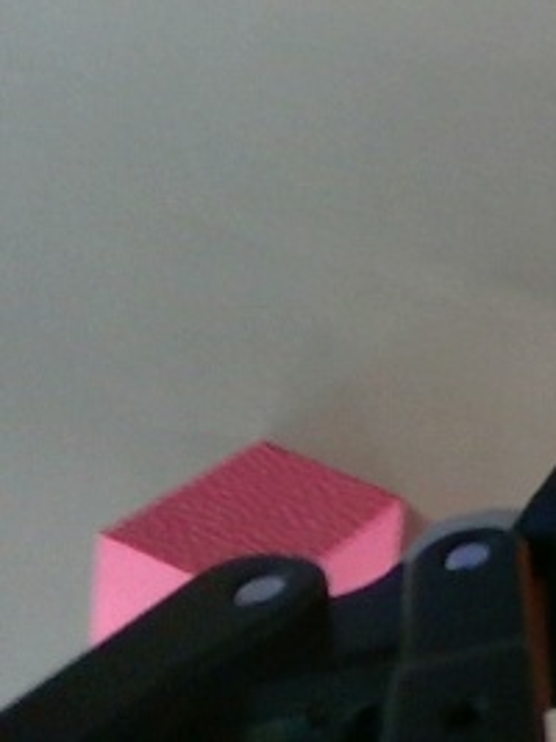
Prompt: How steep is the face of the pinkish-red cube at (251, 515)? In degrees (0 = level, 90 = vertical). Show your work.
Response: Normal (right, down, forward): x=0.01, y=-0.85, z=-0.53
Up: x=-0.67, y=0.36, z=-0.65
Result: 88 degrees

